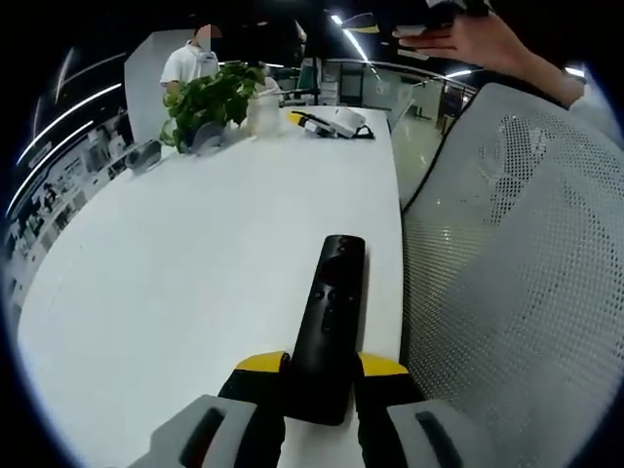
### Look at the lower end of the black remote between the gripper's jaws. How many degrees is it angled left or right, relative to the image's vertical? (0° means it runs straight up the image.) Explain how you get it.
Ends: lower <314, 423>; upper <343, 235>
Result: 9° left

